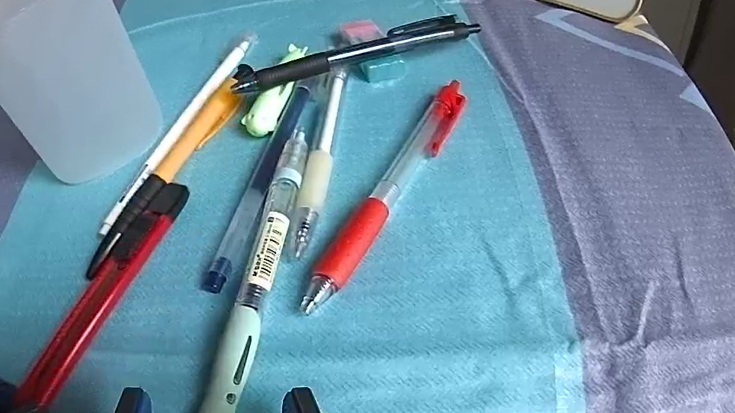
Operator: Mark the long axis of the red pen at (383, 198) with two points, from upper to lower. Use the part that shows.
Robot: (461, 84) and (301, 310)
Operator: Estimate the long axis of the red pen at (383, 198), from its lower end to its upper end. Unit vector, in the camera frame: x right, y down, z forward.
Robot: (0.49, -0.65, 0.58)
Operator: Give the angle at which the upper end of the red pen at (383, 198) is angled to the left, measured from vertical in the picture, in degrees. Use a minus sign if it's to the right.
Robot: -35
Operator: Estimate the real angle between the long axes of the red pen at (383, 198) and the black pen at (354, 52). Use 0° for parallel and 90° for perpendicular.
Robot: 33°
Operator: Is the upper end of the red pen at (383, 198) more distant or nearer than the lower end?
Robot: more distant
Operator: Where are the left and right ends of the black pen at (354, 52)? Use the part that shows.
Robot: (232, 92) and (478, 21)
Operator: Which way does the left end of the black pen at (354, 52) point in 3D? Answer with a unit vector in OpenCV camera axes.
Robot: (-0.89, 0.35, -0.30)
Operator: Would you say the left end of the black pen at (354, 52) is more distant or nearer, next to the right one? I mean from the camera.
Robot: nearer
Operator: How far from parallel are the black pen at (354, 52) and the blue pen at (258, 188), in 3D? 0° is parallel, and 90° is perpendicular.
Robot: 50°
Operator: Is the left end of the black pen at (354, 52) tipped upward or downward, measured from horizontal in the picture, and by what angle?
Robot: 16° downward
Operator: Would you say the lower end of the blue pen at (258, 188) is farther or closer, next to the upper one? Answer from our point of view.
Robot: closer
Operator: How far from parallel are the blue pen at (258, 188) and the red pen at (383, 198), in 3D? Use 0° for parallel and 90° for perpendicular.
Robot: 17°
